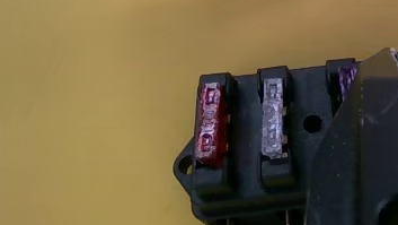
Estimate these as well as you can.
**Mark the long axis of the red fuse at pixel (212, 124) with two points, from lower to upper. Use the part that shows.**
(210, 168) and (214, 83)

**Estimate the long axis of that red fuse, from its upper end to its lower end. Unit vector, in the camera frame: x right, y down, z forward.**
(-0.03, 0.87, -0.50)

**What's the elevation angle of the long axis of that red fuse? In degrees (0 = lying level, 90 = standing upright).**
7 deg

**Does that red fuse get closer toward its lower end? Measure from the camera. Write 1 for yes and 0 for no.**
1

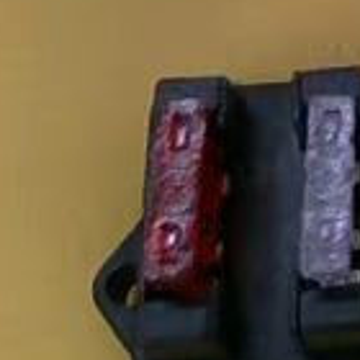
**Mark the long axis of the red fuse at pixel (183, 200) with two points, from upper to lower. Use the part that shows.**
(181, 98) and (185, 303)

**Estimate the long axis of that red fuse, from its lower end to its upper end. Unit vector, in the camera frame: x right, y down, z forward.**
(-0.03, -0.89, 0.45)

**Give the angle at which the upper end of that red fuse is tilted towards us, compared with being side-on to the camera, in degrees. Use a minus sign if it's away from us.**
-26

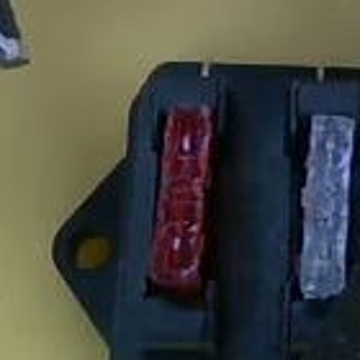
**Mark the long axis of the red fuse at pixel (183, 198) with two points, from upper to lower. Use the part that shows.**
(191, 105) and (174, 293)

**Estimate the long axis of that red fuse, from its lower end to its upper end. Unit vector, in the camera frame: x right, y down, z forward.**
(0.08, -0.95, 0.29)

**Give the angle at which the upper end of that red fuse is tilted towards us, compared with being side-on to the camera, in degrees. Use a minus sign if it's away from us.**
-16

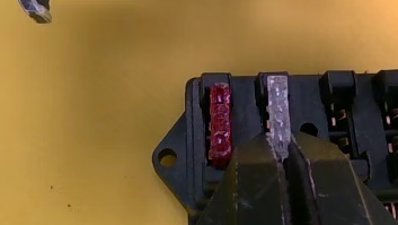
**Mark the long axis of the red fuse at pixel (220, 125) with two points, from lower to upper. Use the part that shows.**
(220, 167) and (220, 84)

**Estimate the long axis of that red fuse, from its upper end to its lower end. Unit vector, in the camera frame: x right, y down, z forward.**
(-0.01, 0.97, -0.26)

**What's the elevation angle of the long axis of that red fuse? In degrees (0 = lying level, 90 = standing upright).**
7 deg

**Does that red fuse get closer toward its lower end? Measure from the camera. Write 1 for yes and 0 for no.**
1

